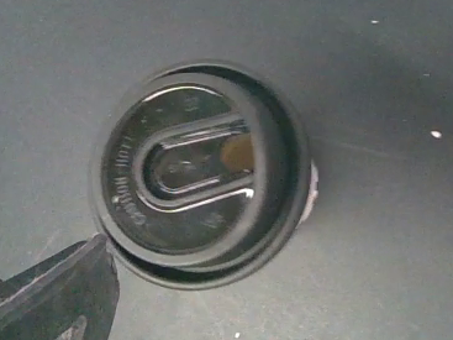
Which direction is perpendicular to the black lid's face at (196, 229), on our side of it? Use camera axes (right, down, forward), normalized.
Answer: [-0.33, -0.12, -0.94]
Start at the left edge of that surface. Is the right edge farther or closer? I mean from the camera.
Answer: closer
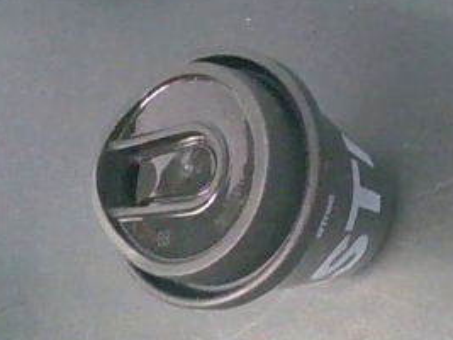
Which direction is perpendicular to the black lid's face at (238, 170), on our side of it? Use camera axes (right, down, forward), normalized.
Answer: [-0.61, -0.20, -0.77]
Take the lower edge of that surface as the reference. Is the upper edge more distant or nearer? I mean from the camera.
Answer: more distant
